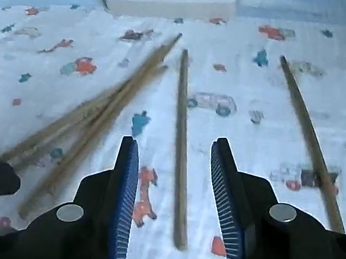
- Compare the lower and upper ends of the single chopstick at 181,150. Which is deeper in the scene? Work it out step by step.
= Ends: lower 179,250; upper 183,50
Axis, upper to lower (right, down, forward): [-0.03, 0.74, -0.67]
Result: Upper.
